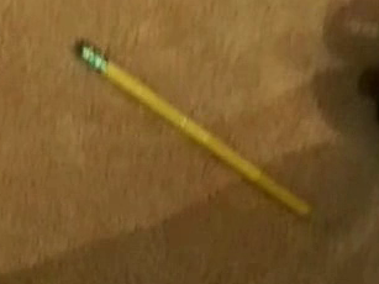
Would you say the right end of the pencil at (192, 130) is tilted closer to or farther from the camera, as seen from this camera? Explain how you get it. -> Ends: right (308, 214); left (75, 45)
Axis, left to right (right, down, forward): (0.75, 0.53, 0.39)
Result: Farther.
